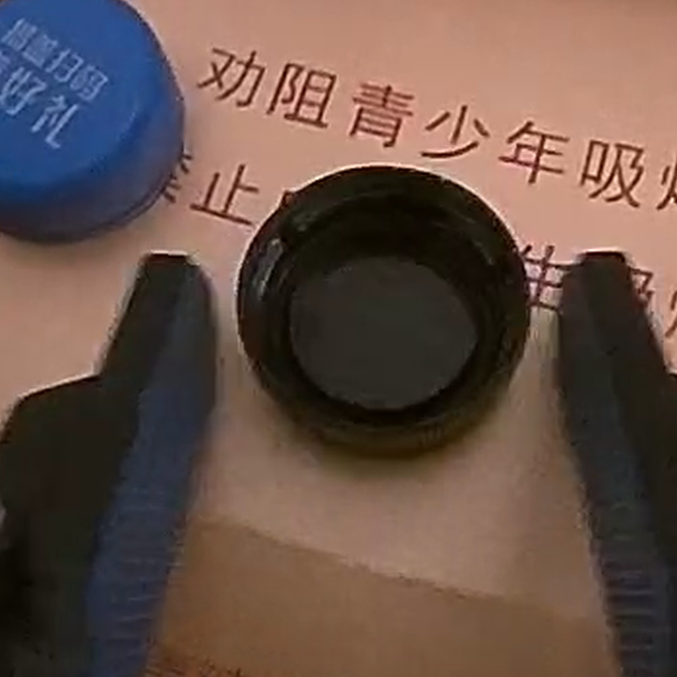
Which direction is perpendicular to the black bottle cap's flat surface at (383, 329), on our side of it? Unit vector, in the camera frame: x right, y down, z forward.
[-0.12, -0.03, -0.99]
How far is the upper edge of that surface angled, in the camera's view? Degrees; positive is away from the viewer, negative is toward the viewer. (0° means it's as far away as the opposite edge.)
2
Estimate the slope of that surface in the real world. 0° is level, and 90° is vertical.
12°
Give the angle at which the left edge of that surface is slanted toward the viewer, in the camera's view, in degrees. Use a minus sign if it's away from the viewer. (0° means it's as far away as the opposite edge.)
-5
